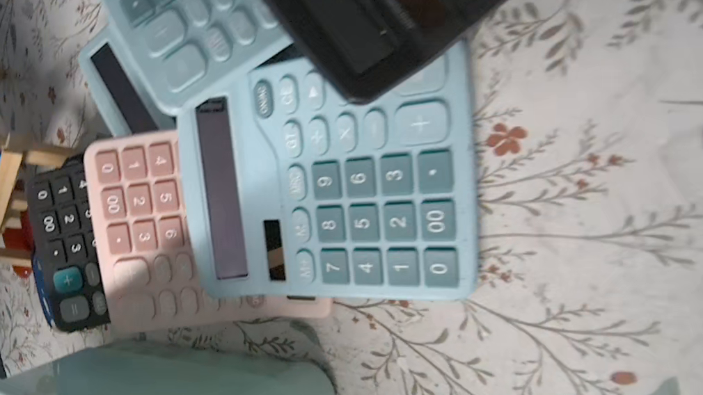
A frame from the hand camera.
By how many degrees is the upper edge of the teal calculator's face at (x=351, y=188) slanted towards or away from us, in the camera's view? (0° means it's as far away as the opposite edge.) towards by 9°
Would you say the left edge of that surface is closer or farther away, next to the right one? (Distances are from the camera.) farther away
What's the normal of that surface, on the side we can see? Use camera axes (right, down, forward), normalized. (-0.20, 0.17, -0.96)
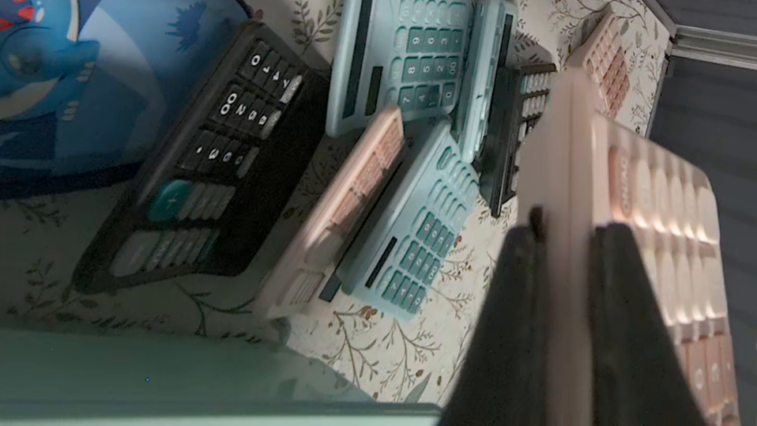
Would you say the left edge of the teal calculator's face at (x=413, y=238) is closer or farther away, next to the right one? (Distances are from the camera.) closer
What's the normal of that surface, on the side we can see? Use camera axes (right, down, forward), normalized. (0.74, 0.44, -0.51)
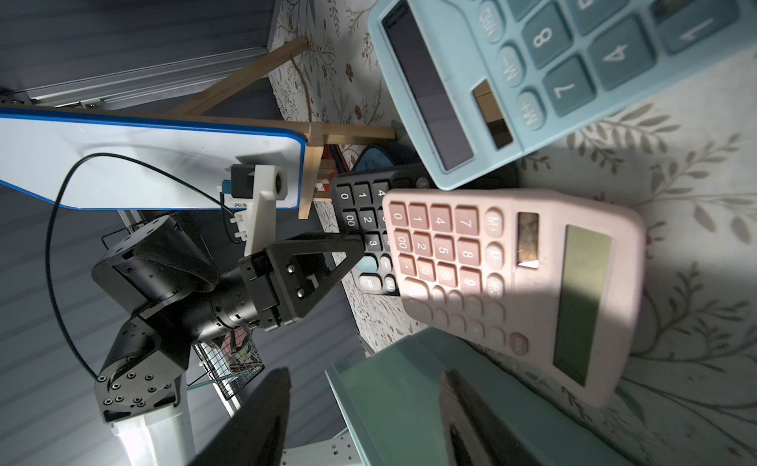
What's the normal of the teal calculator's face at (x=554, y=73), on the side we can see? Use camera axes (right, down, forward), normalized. (-0.77, 0.43, -0.48)
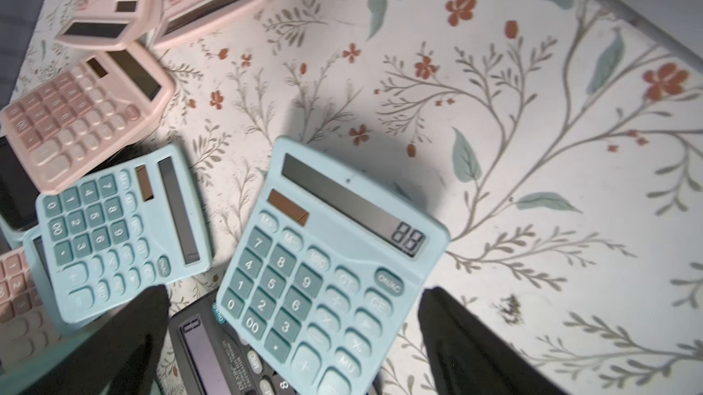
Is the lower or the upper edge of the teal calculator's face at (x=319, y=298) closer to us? upper
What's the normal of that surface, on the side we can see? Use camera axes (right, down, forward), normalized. (-0.25, 0.11, -0.96)
